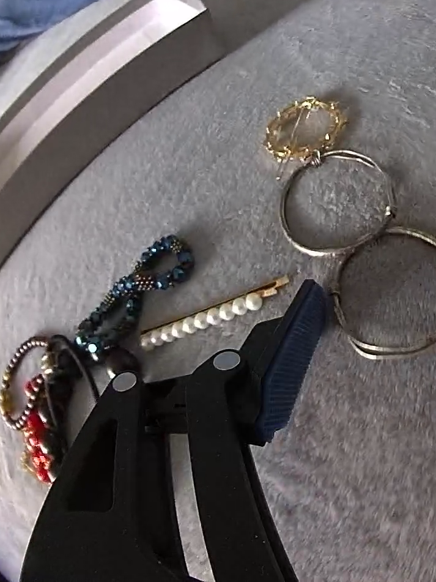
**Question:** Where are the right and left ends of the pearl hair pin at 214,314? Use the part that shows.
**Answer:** 290,281 and 140,345

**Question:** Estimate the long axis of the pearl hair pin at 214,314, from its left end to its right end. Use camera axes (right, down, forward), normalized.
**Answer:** (0.86, -0.38, -0.35)

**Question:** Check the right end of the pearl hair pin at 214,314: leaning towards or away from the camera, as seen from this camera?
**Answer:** towards the camera

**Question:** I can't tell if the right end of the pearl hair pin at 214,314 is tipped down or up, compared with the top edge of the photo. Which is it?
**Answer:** up

